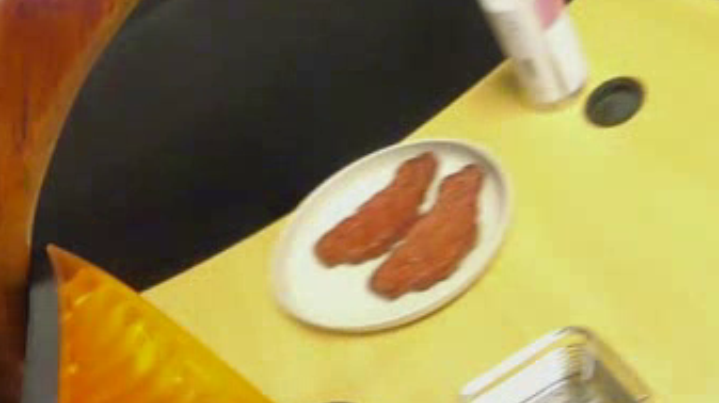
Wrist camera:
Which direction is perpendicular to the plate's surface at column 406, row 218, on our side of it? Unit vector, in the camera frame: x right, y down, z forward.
(-0.43, -0.56, -0.71)
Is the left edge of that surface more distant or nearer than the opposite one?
More distant.
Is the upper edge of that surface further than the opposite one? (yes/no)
Yes.
